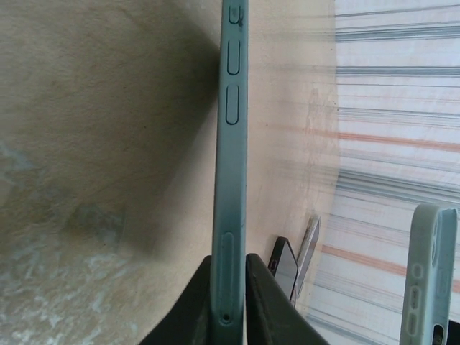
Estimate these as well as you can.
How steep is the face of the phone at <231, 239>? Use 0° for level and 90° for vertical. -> 64°
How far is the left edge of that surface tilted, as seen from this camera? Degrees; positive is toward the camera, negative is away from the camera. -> 5
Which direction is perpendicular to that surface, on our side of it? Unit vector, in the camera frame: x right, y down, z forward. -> [0.08, -0.25, -0.97]
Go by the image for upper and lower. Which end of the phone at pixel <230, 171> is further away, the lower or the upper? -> the upper end
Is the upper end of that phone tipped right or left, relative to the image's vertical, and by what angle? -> 2° right
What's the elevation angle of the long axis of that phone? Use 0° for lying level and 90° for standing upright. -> 14°
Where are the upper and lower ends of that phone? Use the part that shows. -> <236, 0> and <225, 344>
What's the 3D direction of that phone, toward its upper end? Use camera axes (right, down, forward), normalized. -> [0.03, -0.97, 0.22]
